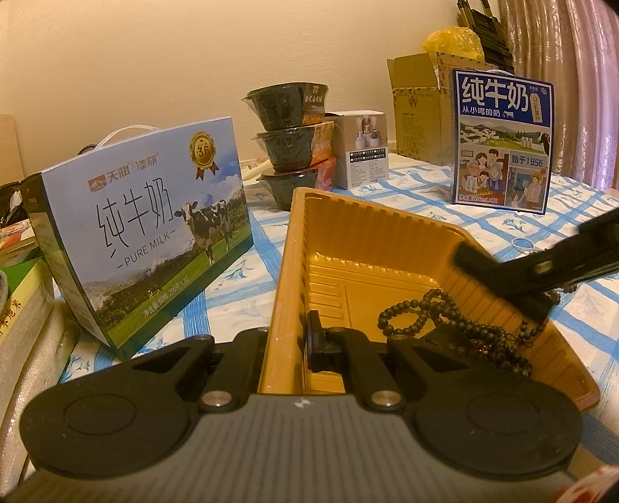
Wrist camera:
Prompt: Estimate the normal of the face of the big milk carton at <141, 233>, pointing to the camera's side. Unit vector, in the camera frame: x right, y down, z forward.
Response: (0.92, 0.09, -0.37)

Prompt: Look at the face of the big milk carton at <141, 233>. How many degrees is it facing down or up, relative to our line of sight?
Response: down by 4 degrees

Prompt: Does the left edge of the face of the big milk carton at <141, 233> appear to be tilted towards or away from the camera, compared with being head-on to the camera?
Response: towards

